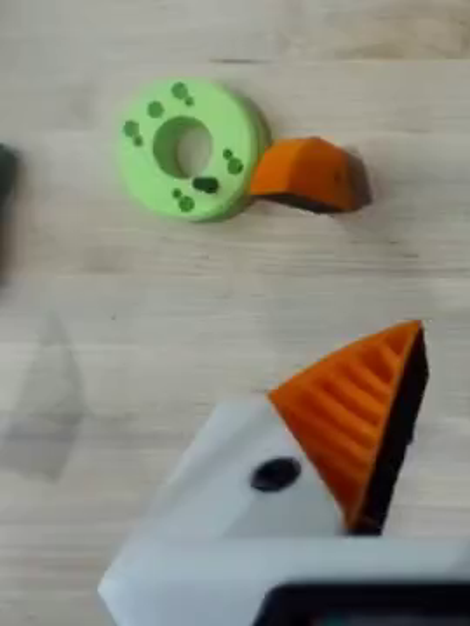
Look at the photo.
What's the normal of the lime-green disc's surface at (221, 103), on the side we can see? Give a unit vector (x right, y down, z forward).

x=-0.50, y=0.04, z=-0.86

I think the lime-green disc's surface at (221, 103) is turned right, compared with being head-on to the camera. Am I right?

No

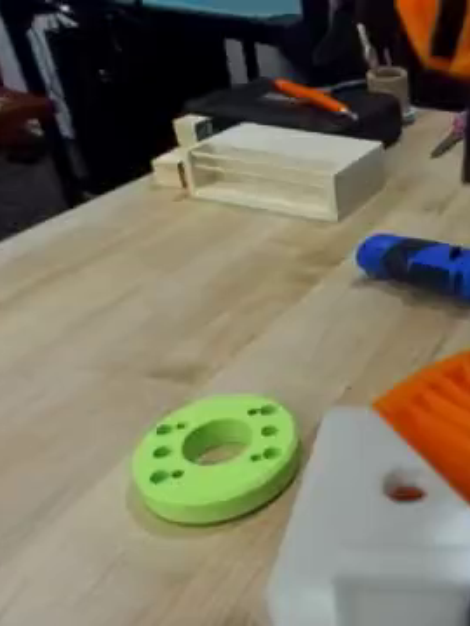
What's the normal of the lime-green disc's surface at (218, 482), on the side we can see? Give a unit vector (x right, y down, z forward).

x=-0.18, y=-0.83, z=-0.52

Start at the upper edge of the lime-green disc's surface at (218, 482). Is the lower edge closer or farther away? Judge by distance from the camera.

Closer

